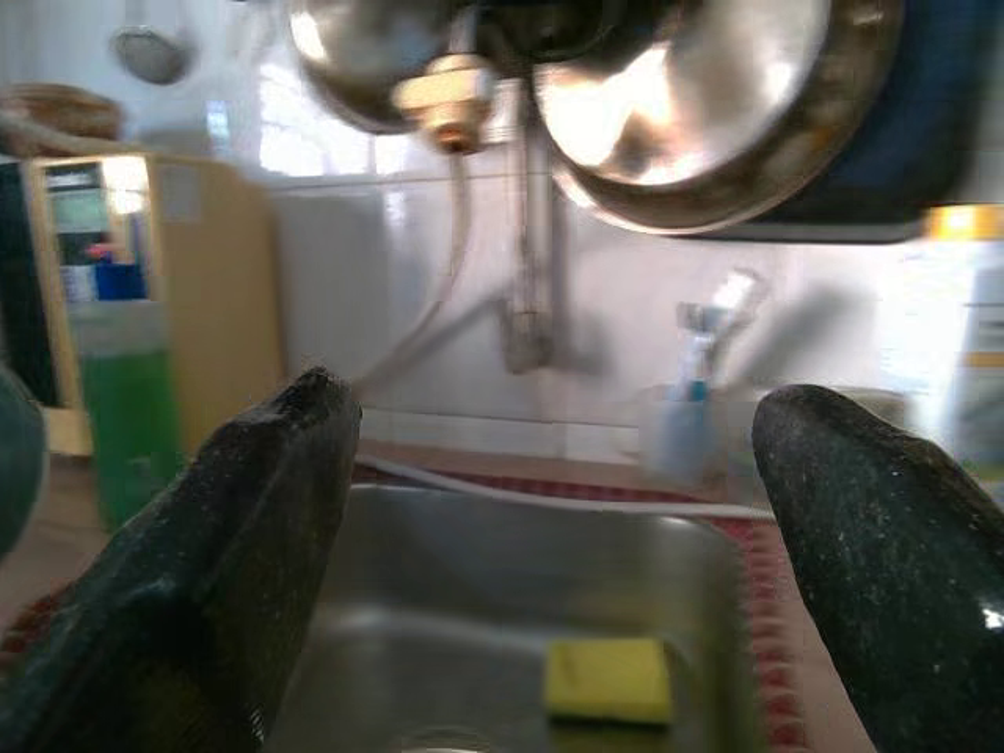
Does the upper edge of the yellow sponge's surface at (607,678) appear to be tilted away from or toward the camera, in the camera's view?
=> away
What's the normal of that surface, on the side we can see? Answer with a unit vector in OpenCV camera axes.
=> [-0.13, -0.91, -0.39]
